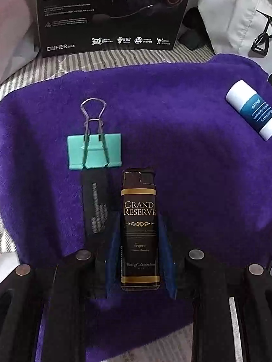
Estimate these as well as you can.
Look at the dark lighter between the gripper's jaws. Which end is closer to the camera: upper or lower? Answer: Lower.
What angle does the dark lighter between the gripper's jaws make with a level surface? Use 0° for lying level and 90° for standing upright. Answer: 2°.
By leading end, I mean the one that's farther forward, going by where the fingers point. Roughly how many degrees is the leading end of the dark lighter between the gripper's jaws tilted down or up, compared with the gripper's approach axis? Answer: 48° up.
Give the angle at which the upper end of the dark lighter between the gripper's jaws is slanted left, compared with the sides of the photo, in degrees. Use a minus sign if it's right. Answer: 0
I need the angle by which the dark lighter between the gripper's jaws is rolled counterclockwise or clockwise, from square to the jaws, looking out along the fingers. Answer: 0°.
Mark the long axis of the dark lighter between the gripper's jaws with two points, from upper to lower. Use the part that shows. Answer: (139, 168) and (139, 290)
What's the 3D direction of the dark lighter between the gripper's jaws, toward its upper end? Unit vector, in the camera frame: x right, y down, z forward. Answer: (0.01, -0.93, 0.38)
